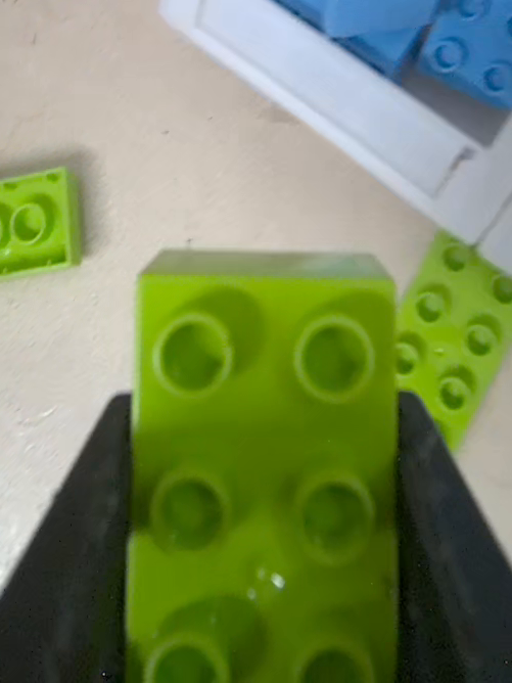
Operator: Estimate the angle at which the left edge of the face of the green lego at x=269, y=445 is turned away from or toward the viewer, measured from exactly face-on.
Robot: 1° toward the viewer
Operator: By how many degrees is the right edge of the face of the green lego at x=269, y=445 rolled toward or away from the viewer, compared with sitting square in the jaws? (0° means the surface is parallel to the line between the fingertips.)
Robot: 0°
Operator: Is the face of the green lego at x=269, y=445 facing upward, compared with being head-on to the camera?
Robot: no
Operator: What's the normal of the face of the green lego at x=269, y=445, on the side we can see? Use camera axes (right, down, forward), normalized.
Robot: (0.00, 0.22, -0.98)
